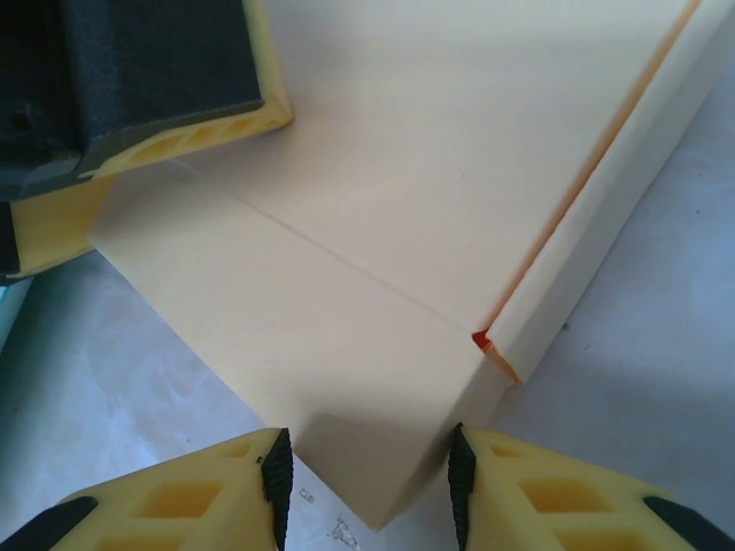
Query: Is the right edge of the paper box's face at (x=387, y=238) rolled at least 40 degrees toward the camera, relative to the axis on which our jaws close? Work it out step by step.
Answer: Normal (right, down, forward): x=-0.45, y=-0.24, z=-0.86
Line between the fingertips: x=1.00, y=0.00, z=0.00
Result: no
